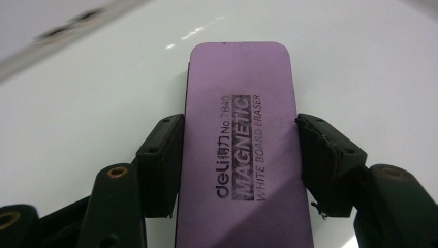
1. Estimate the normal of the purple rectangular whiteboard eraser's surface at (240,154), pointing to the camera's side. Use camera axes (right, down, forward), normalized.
[-0.01, -0.38, -0.93]
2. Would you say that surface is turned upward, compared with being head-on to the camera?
Yes.
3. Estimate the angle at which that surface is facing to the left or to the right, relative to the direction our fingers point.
0 degrees.
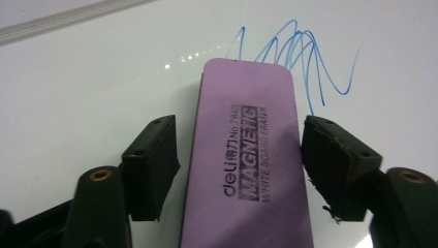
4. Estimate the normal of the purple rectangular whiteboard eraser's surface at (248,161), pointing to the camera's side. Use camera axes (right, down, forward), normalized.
[0.07, -0.49, -0.87]
